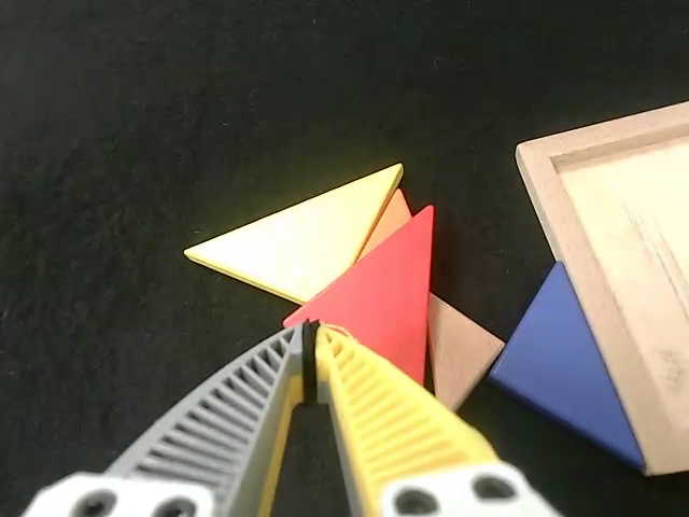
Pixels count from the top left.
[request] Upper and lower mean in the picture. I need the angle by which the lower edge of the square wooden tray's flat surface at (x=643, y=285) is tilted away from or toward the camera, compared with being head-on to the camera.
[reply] Toward the camera by 24 degrees.
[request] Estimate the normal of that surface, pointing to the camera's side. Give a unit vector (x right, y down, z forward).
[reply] x=-0.11, y=-0.43, z=-0.90
